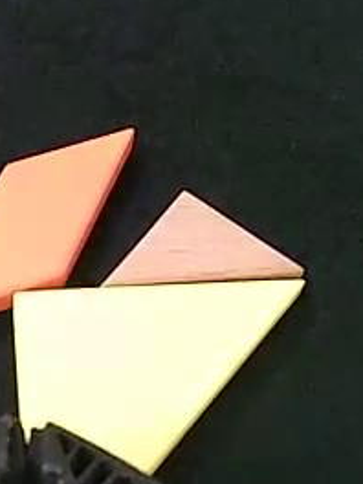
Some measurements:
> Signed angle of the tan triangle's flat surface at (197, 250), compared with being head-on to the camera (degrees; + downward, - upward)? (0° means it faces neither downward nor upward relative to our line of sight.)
-26
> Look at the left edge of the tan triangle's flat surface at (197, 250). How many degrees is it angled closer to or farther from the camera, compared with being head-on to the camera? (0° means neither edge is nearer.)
11 degrees closer
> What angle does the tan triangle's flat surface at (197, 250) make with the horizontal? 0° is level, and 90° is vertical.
3 degrees
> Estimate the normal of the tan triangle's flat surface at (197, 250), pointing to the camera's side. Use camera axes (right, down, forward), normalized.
x=0.15, y=-0.44, z=-0.89
